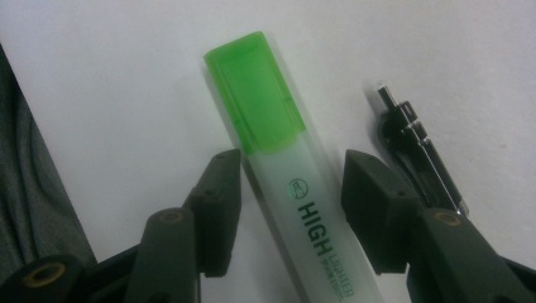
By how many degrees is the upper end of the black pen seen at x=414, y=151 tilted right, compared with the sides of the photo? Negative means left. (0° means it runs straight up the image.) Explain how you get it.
Ends: upper x=379, y=89; lower x=453, y=220
Result: -30

